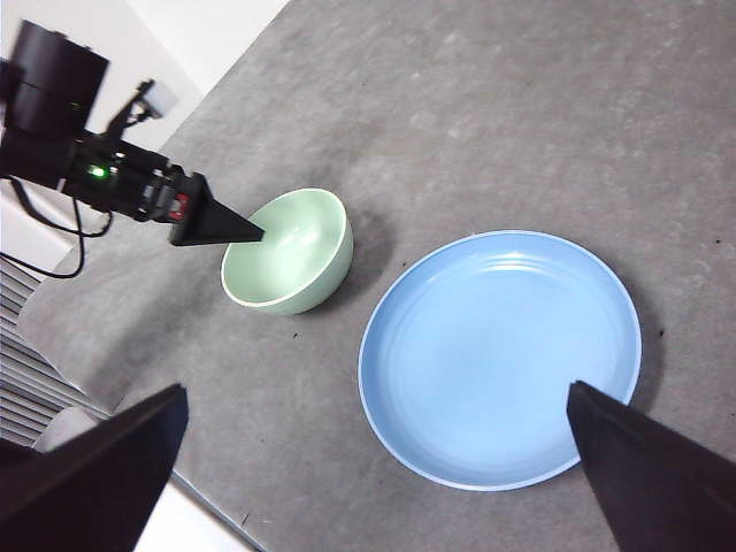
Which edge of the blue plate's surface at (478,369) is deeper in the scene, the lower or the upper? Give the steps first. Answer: Normal (right, down, forward): [-0.40, -0.54, -0.74]
Result: upper
